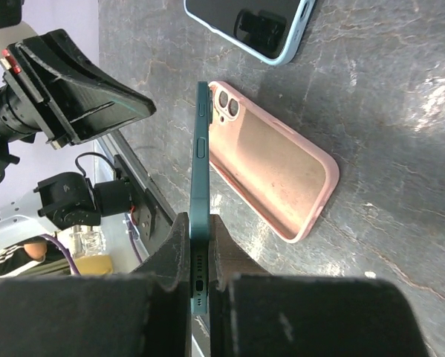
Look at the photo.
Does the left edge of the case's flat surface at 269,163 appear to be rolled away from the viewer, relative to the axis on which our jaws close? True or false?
true
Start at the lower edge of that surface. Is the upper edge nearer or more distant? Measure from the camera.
nearer
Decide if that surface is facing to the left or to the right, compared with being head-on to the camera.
to the left
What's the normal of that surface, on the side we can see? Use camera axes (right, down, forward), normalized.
(-0.81, 0.16, -0.56)
